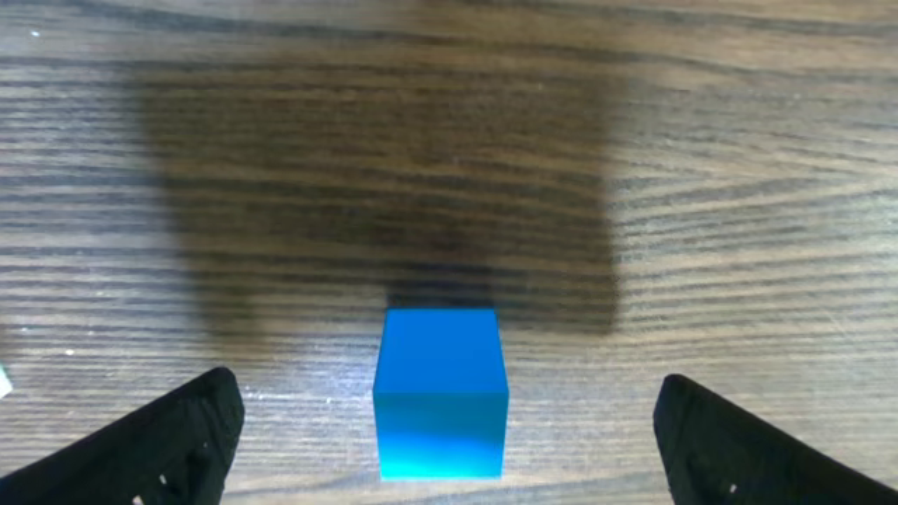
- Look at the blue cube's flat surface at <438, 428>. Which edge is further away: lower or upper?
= lower
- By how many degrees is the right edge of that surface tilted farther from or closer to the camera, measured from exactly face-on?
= 1° closer
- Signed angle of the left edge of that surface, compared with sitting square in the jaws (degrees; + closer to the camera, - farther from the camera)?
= 1
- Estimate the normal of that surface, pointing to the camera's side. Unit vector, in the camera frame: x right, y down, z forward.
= [0.00, 0.45, -0.89]
